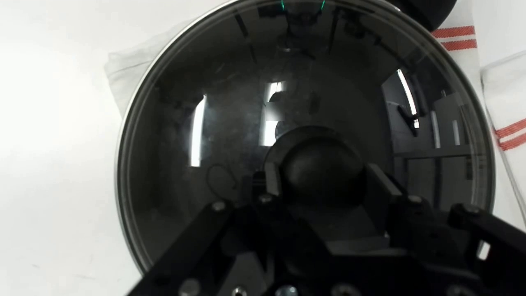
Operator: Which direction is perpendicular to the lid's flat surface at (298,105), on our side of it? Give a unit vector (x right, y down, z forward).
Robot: [0.02, 0.06, -1.00]
